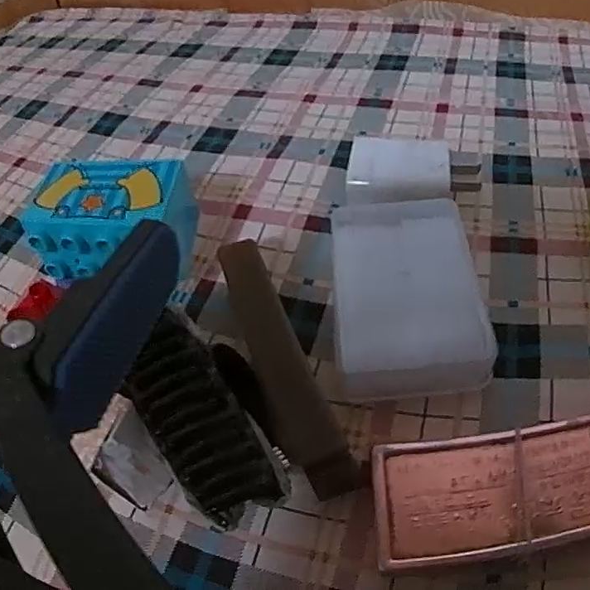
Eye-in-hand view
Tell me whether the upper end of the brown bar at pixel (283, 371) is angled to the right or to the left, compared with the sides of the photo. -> to the left
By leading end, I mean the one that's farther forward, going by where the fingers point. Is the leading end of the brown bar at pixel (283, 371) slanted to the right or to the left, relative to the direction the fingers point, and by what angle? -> to the left by 26°
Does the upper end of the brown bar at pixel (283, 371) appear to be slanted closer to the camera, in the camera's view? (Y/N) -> N
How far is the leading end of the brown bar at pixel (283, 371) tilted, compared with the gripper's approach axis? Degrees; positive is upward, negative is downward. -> 13
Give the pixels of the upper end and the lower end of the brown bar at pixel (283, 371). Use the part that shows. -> (235, 241) and (339, 495)
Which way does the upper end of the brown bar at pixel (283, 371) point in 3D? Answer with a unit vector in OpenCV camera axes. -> [-0.30, -0.74, 0.60]
